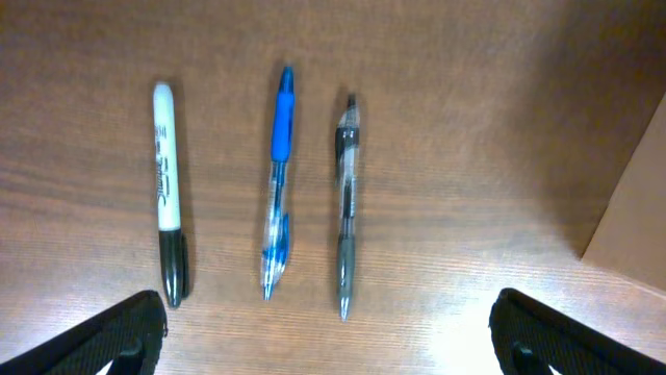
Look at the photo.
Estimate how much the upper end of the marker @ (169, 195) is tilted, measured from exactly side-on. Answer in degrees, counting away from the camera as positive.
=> -6
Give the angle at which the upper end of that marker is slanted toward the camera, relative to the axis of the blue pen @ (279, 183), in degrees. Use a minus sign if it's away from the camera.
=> -7
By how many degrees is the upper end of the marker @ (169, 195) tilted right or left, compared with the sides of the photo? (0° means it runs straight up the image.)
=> 4 degrees left
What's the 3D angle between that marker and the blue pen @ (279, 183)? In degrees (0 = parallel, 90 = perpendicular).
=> 7 degrees
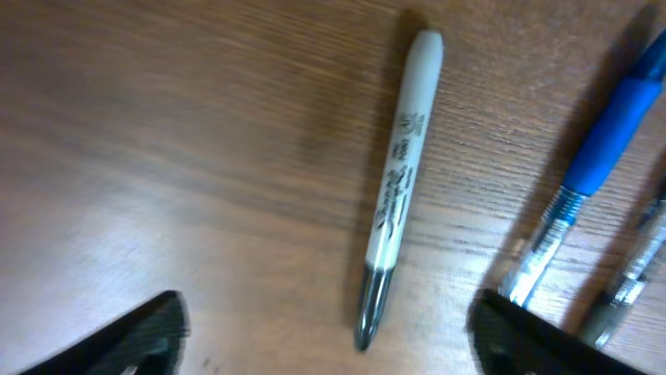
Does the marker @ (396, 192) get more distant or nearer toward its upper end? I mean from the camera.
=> nearer
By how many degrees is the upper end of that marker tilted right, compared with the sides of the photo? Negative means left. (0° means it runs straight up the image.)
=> 12
